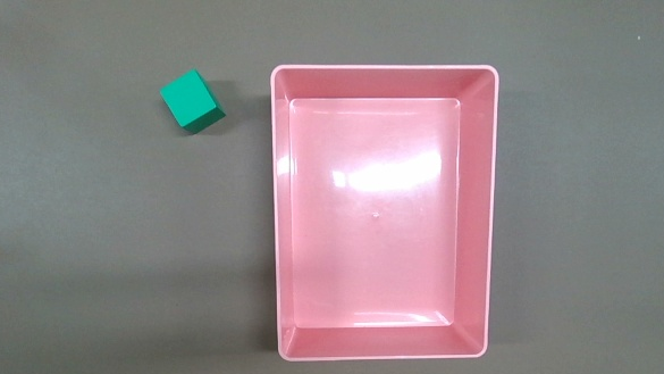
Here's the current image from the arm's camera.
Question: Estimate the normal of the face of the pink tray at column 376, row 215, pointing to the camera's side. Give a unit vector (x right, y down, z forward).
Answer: (0.00, -0.03, -1.00)

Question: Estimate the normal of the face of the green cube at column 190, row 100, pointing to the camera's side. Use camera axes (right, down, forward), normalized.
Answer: (0.00, -0.02, -1.00)

